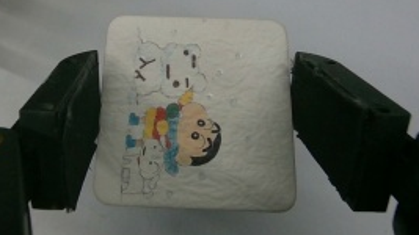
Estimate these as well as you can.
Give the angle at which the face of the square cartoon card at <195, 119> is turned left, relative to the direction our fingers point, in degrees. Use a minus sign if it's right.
3

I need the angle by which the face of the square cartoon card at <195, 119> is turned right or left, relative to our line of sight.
3 deg right

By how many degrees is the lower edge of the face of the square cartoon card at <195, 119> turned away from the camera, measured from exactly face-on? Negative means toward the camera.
-5

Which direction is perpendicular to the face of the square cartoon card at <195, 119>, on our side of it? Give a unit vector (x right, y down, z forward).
(0.08, -0.10, -0.99)

